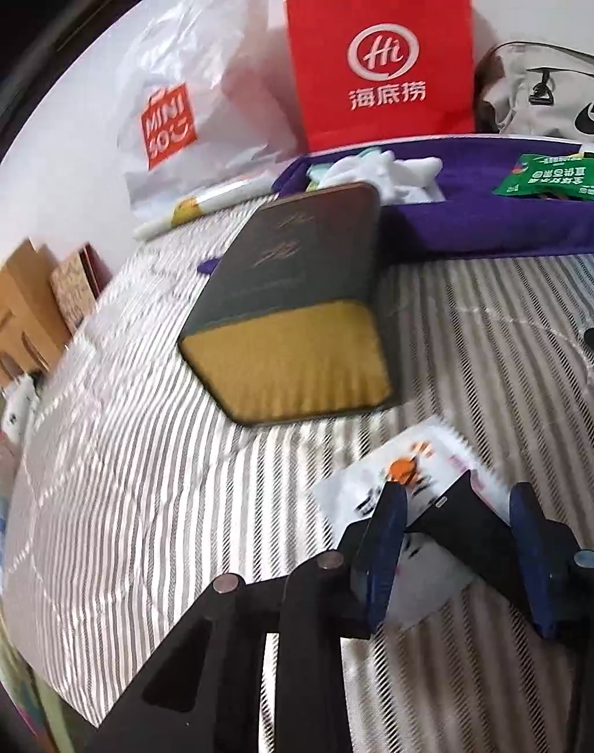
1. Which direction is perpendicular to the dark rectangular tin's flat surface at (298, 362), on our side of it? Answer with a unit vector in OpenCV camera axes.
x=-0.12, y=0.76, z=-0.64
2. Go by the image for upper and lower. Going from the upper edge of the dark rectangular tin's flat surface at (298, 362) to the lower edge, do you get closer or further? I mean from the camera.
Further
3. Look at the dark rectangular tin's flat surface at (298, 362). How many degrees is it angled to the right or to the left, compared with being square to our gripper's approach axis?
Right by 12 deg
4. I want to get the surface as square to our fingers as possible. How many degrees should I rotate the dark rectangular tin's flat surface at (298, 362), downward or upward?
Turn it up by 39 deg
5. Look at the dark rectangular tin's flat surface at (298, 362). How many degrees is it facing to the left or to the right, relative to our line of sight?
Left by 10 deg
